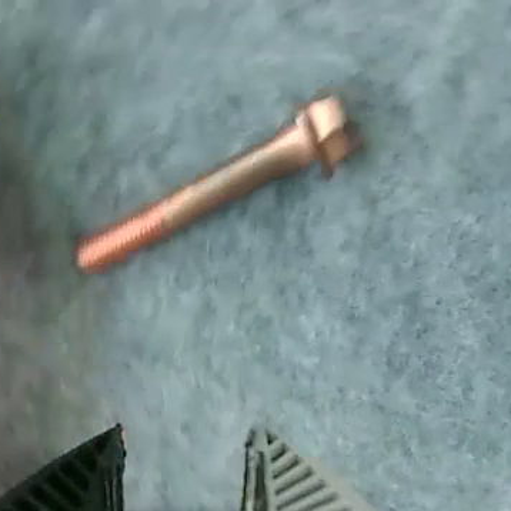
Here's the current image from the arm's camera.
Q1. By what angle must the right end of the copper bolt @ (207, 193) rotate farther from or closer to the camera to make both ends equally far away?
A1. turn it 13° farther from the camera

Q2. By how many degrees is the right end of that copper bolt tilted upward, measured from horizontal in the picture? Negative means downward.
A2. 28

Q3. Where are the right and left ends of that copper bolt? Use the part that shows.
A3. (350, 119) and (76, 261)

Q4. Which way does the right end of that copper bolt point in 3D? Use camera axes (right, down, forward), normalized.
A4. (0.89, -0.41, -0.19)

